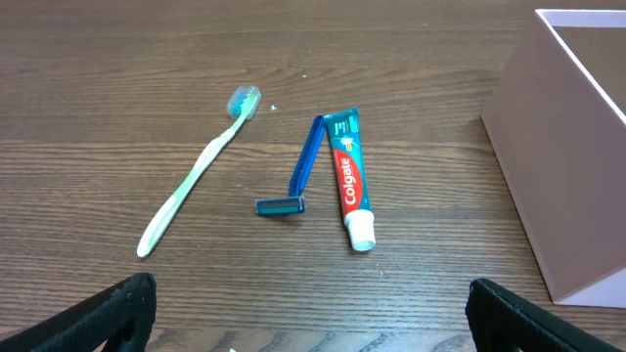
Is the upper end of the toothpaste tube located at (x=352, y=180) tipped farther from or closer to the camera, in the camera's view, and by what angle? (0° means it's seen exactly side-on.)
40° farther

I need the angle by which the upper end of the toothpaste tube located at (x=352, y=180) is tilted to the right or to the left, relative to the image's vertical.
9° left

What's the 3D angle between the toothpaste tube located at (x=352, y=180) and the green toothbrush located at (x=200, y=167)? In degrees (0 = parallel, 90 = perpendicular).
24°

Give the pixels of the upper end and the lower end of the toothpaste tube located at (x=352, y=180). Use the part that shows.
(x=340, y=110) and (x=364, y=251)

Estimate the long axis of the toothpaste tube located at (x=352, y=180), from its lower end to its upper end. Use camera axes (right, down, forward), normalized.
[-0.05, -0.77, 0.63]

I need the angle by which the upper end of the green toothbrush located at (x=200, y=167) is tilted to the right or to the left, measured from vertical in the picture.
37° right

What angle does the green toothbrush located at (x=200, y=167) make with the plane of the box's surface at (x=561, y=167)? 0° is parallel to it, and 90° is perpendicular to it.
17°

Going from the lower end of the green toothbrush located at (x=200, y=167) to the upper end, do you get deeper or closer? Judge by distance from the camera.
deeper

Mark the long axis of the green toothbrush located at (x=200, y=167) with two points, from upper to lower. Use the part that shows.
(x=259, y=89) and (x=136, y=255)

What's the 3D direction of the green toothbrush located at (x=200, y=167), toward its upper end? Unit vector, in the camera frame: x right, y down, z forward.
[0.36, -0.75, 0.56]

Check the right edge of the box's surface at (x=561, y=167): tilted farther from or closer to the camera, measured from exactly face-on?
closer

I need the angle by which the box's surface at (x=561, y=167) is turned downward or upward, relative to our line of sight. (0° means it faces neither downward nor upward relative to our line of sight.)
5° up

